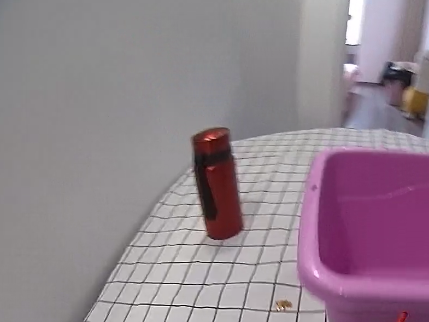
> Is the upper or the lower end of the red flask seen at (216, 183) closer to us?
Upper.
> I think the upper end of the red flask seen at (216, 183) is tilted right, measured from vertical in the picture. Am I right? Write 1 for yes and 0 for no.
0
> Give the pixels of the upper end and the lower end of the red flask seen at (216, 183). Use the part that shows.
(208, 129) and (227, 238)
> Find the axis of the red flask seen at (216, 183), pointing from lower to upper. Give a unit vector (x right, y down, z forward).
(-0.19, -0.94, -0.29)
